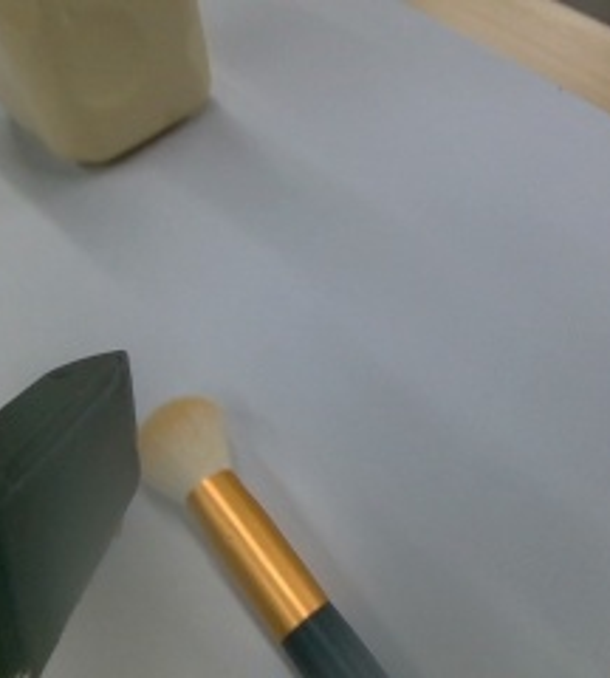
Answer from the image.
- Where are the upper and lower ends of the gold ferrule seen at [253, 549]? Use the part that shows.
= [204, 480] and [304, 621]
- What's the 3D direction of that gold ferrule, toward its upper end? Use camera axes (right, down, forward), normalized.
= (-0.60, -0.70, 0.38)
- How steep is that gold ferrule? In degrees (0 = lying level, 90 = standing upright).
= 6 degrees
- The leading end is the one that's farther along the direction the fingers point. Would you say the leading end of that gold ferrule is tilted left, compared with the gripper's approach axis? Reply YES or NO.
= YES
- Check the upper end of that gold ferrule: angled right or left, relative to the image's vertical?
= left
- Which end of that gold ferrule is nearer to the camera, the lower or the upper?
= the lower end
